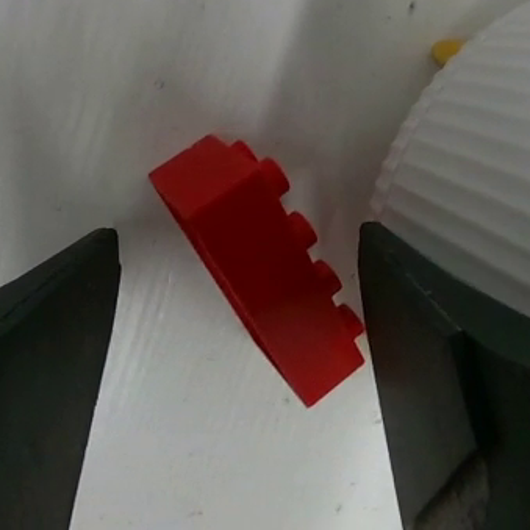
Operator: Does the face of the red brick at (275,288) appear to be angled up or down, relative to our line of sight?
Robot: Down
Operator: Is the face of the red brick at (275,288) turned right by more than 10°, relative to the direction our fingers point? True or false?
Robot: True
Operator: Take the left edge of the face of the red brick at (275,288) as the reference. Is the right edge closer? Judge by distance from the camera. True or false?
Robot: False
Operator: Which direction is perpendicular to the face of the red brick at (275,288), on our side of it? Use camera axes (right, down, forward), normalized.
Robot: [0.36, 0.43, -0.83]
